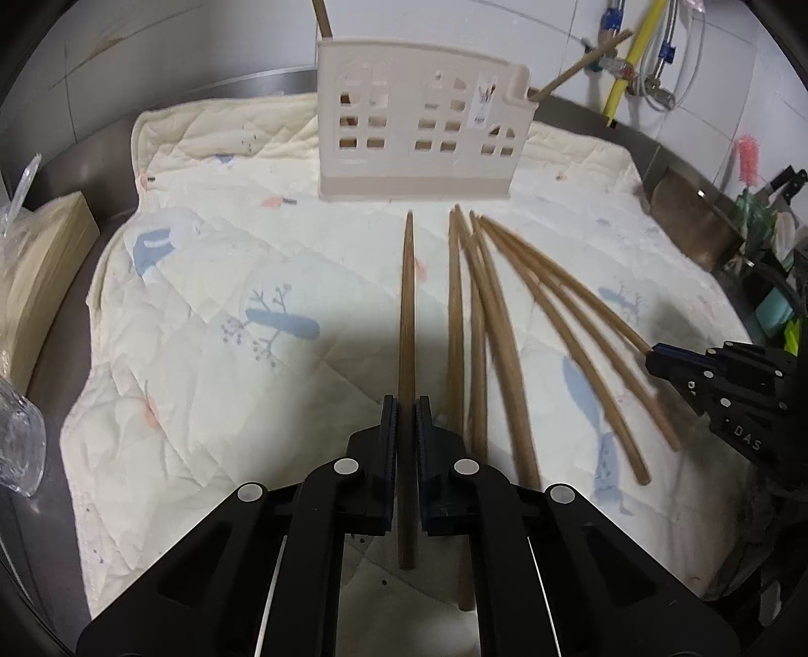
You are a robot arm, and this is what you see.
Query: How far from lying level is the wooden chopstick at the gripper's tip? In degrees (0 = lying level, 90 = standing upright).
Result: 2 degrees
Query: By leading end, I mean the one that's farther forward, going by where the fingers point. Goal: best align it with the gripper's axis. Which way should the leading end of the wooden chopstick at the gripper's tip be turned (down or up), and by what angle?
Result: Turn it 35 degrees down
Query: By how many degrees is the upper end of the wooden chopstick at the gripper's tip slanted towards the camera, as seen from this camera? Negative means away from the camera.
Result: -41
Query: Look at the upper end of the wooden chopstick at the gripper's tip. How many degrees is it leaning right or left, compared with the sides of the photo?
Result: 0 degrees
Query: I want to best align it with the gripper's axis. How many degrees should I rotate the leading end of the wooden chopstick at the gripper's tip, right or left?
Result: Turn it 1 degree left
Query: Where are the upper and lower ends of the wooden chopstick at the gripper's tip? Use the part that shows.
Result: x=408, y=211 and x=406, y=569
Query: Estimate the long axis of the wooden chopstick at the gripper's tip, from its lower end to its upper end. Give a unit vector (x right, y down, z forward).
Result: [0.01, -0.77, 0.64]
